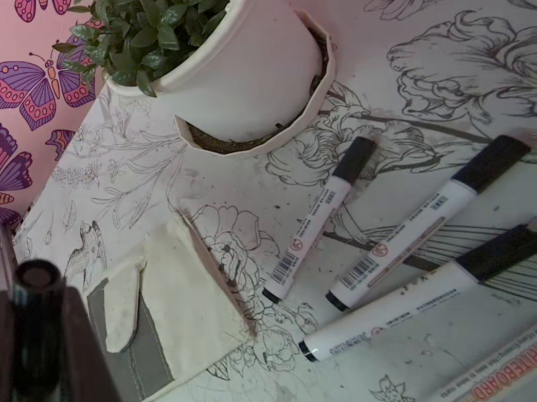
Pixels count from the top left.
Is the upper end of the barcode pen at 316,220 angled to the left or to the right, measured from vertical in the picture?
right

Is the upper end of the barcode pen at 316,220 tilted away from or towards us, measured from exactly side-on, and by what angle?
4 degrees away

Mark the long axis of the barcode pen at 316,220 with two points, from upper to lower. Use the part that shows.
368,137 and 268,298

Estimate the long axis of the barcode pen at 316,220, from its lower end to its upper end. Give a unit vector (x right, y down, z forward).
(0.51, -0.86, 0.06)

